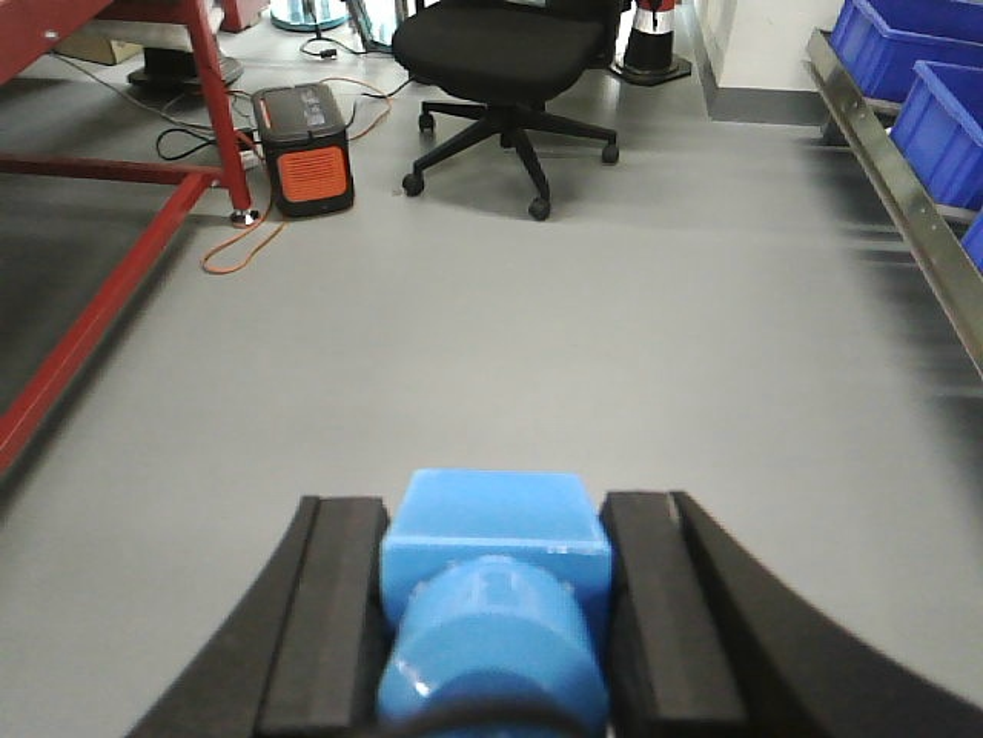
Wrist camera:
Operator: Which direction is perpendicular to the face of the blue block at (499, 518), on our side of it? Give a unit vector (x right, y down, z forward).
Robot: [0.02, -0.92, -0.39]
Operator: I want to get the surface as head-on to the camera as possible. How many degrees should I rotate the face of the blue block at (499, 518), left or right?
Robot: Turn it 3° left
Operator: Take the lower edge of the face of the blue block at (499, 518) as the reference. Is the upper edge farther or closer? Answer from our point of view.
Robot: Farther
